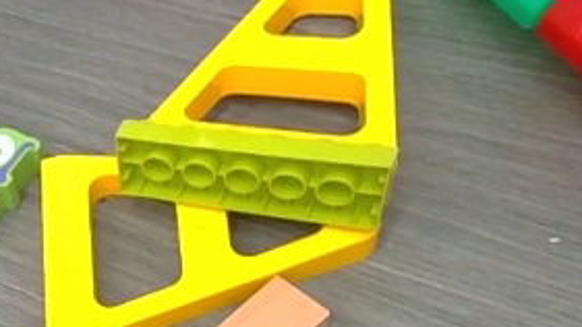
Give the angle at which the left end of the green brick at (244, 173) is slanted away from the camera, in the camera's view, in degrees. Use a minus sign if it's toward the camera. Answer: 10
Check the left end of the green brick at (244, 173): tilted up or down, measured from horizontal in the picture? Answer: Up
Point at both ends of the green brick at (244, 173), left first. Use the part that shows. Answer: (113, 153) and (388, 195)
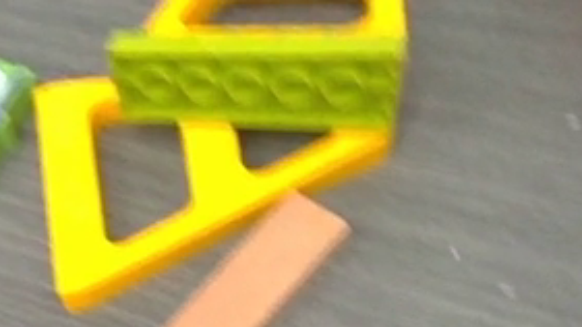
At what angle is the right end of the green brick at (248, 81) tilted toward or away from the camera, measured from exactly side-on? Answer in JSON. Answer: {"direction": "toward", "degrees": 11}
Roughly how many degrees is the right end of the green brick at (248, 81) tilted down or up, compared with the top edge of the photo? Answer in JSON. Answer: {"direction": "down", "degrees": 2}
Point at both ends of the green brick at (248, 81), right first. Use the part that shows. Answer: (403, 86) and (105, 76)
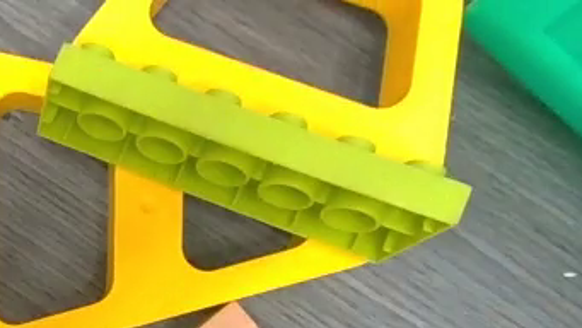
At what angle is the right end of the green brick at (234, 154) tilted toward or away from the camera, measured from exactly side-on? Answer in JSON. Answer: {"direction": "away", "degrees": 10}
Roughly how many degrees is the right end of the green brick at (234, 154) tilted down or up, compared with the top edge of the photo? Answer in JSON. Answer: {"direction": "down", "degrees": 21}
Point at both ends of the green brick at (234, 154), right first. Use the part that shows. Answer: (447, 236) and (48, 82)
